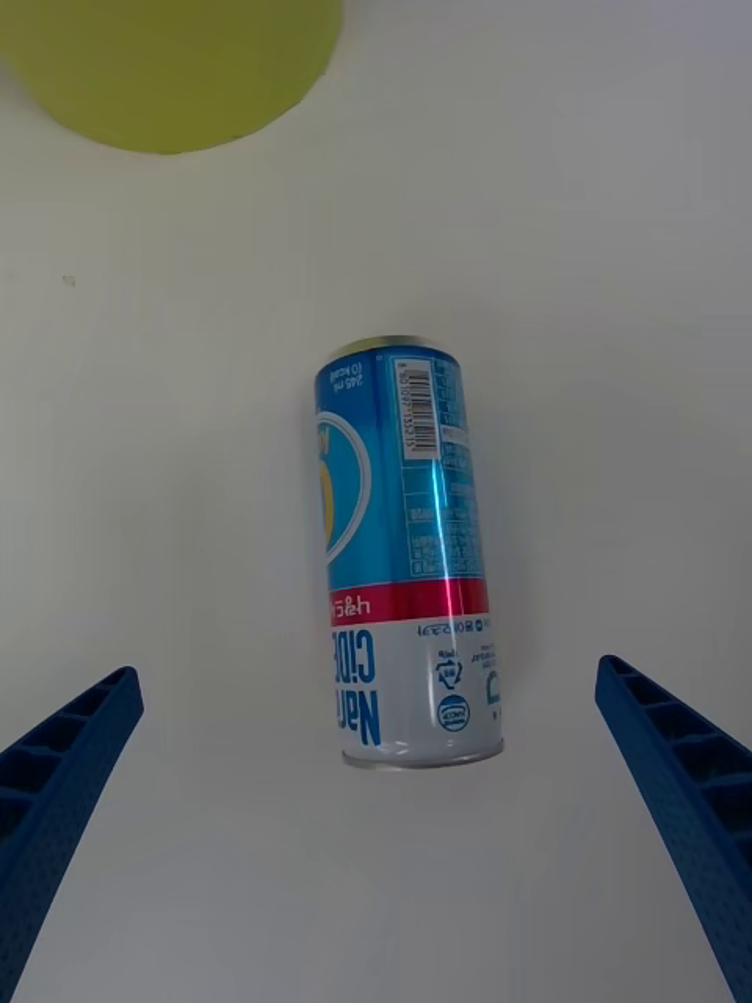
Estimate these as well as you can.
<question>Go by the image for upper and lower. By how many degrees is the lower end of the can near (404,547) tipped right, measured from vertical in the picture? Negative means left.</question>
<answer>6</answer>
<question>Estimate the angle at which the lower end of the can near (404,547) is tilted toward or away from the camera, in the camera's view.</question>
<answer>7 deg toward</answer>
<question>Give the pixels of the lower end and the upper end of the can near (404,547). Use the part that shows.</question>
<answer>(425,767) and (383,337)</answer>
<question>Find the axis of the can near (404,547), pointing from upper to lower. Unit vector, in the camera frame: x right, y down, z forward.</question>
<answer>x=0.09, y=0.98, z=-0.19</answer>
